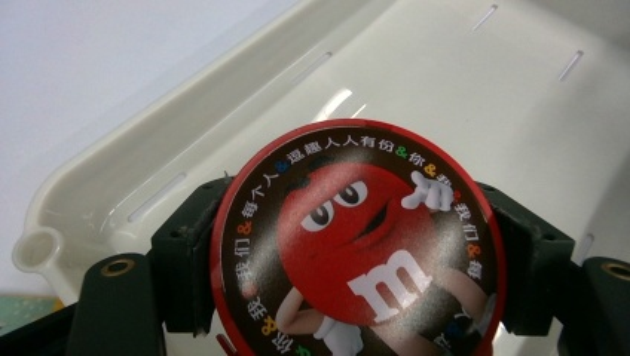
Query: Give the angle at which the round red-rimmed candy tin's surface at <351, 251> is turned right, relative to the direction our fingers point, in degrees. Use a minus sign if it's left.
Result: 2
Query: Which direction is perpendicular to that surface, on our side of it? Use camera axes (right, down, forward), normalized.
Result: (0.03, -0.32, -0.95)
